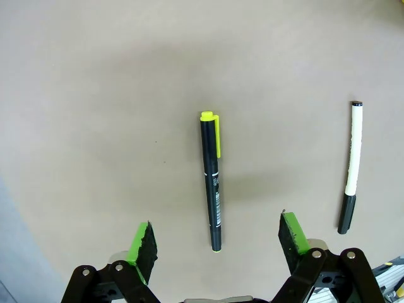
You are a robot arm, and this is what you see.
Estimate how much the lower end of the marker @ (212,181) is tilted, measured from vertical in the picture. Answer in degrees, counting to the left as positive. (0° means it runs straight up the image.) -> -4
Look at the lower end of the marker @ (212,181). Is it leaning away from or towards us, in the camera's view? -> away
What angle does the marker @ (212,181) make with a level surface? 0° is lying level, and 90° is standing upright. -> 0 degrees
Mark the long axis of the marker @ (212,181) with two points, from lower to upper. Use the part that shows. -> (216,251) and (207,111)
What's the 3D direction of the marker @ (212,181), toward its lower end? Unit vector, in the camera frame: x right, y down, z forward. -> (0.08, 0.93, 0.36)
